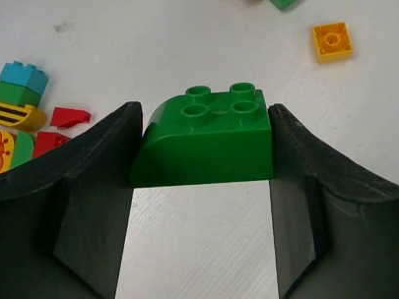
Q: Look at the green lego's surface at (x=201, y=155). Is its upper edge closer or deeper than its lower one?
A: closer
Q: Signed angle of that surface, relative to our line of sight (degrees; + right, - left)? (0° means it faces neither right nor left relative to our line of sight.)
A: -4
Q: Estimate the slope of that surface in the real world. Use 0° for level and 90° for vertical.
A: 38 deg
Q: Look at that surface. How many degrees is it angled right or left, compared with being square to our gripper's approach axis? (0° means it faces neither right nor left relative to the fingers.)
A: left by 2 deg
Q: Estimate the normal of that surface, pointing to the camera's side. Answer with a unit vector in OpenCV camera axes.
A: [-0.07, 0.48, -0.88]
